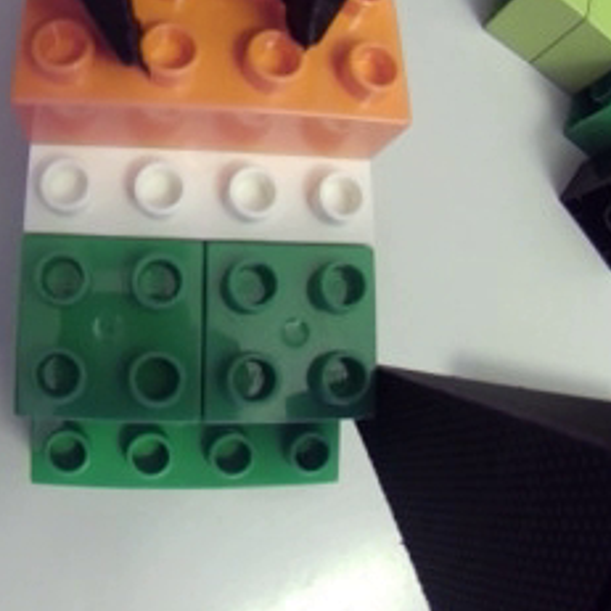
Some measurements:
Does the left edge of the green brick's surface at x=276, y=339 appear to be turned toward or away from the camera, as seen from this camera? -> Toward.
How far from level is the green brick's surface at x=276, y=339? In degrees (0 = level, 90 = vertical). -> 6°.
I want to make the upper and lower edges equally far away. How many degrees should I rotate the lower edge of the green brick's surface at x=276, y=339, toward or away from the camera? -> Turn it toward the camera by 4°.
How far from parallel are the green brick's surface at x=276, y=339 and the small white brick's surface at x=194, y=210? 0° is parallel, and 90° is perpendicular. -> 4°.
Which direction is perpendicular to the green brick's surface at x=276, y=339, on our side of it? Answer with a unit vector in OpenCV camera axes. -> [0.33, 0.01, -0.94]
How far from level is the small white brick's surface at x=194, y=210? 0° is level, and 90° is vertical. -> 4°.
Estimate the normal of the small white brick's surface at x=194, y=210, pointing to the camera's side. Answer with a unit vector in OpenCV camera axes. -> [0.28, -0.01, -0.96]
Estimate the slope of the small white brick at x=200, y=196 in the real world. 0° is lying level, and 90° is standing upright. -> 1°.
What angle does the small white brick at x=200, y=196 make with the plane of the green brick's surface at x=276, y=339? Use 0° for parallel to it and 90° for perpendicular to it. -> 4°.
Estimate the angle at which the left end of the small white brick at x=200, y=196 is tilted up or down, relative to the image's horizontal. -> Up by 3°.
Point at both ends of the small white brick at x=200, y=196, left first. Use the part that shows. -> x=25, y=188 and x=375, y=205
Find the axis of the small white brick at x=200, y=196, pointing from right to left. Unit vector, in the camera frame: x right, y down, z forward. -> [-0.96, -0.02, -0.27]
